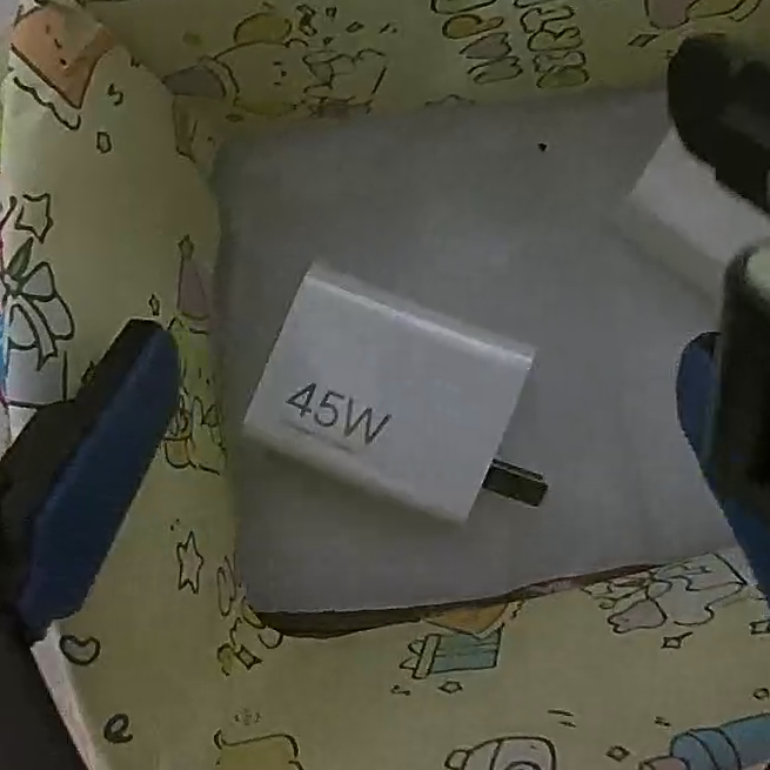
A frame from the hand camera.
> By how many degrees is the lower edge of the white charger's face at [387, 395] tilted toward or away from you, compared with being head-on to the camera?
away from me by 4 degrees
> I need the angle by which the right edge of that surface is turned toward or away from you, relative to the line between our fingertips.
toward me by 3 degrees
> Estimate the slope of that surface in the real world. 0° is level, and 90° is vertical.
3 degrees
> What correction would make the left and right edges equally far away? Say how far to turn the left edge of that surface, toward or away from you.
turn it toward me by 5 degrees
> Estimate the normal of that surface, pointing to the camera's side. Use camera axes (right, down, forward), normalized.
x=-0.09, y=0.05, z=-0.99
